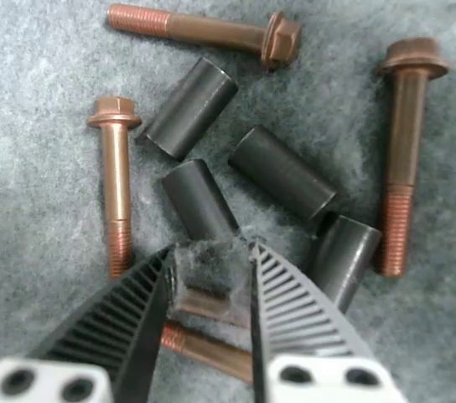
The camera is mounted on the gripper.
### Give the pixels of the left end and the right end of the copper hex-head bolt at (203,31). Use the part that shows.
(107,14) and (298,47)

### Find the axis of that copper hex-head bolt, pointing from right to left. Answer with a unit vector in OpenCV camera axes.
x=-0.92, y=-0.30, z=0.23

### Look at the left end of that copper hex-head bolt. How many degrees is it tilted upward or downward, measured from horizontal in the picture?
10 degrees upward

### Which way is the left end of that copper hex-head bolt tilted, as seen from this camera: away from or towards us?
Away from us

